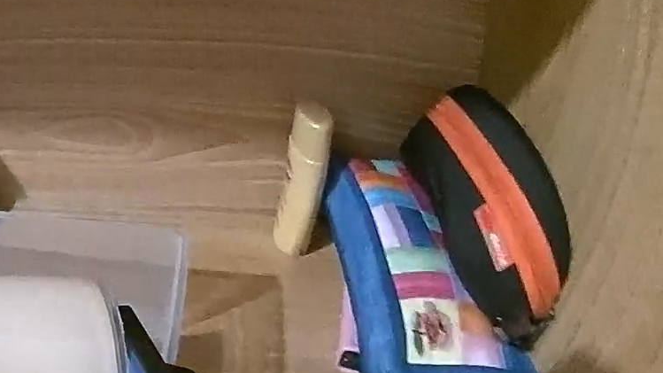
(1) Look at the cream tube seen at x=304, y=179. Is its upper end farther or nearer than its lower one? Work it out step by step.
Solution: Ends: upper x=317, y=103; lower x=286, y=255
Axis, lower to upper (right, down, forward): [0.21, -0.82, -0.54]
Result: nearer
